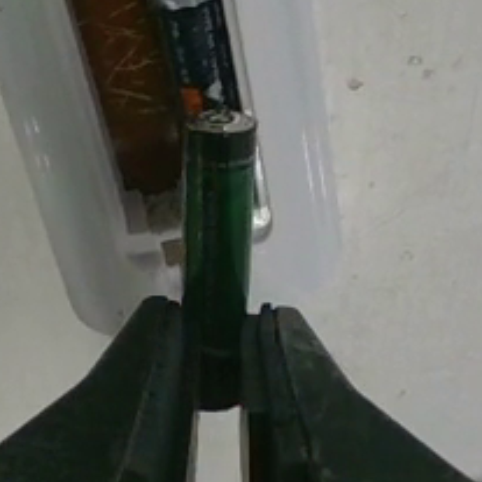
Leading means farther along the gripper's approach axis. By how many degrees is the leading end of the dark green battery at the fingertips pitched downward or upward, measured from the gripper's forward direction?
57 deg up

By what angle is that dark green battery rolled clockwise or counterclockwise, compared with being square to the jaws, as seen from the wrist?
1 deg CW

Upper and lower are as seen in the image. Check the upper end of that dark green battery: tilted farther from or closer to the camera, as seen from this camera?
Closer

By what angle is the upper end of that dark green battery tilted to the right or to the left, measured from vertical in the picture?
1 deg right

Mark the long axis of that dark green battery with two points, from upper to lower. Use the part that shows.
column 218, row 110 and column 215, row 408

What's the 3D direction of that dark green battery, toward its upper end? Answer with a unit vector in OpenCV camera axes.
(0.02, -0.94, -0.33)

